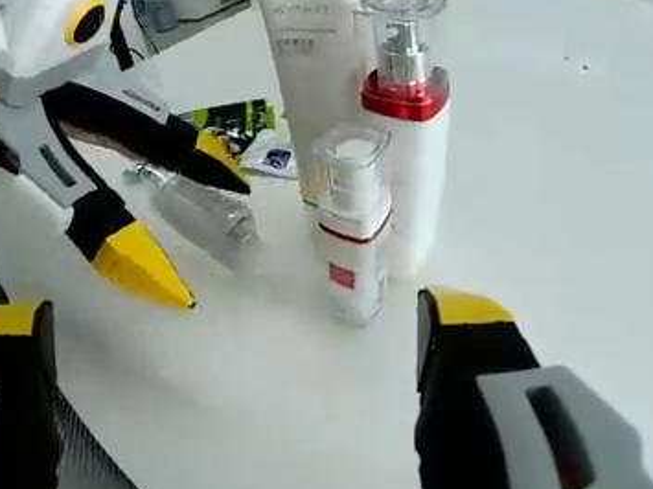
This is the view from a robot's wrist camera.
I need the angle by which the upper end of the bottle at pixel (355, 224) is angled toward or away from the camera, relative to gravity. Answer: Away by 7°.
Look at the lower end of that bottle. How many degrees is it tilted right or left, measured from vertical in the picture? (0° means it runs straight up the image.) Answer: Right by 3°.
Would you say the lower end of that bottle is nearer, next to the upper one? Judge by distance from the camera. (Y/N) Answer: N
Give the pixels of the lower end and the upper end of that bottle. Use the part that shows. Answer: (357, 324) and (347, 123)
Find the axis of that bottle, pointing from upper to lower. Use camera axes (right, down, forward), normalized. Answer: (0.08, 0.73, 0.67)
